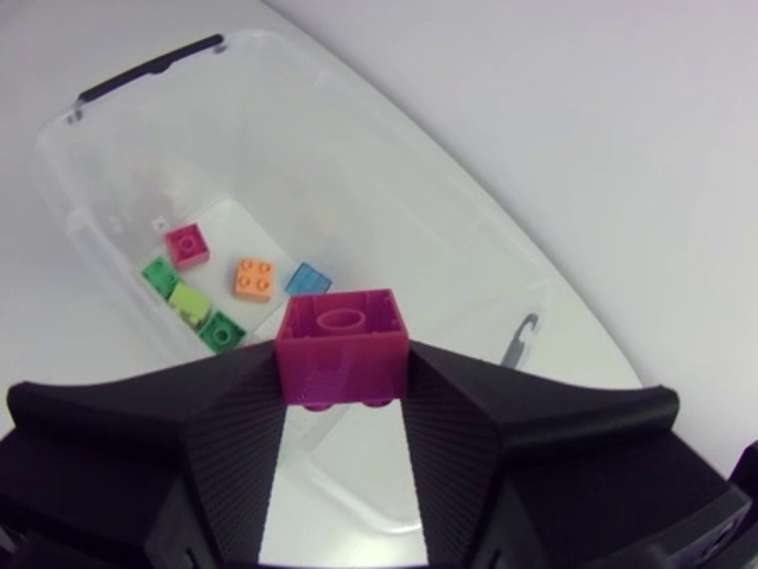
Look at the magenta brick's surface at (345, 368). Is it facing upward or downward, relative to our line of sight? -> Down.
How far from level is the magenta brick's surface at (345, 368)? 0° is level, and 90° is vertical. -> 48 degrees.
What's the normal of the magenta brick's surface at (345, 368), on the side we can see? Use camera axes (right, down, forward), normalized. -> [0.07, 0.36, -0.93]
